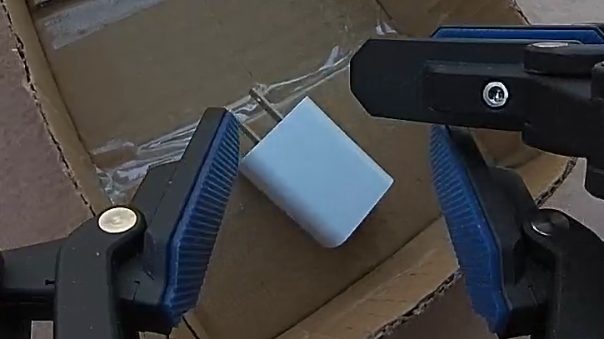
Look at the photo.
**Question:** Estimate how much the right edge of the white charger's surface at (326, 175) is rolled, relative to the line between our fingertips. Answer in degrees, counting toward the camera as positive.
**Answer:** -18

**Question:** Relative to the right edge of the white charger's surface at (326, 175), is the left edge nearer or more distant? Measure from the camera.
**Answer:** nearer

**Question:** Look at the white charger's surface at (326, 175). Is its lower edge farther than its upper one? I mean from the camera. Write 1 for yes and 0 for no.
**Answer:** 0

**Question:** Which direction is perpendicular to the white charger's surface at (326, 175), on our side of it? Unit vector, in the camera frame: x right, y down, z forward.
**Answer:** x=0.27, y=-0.19, z=-0.94

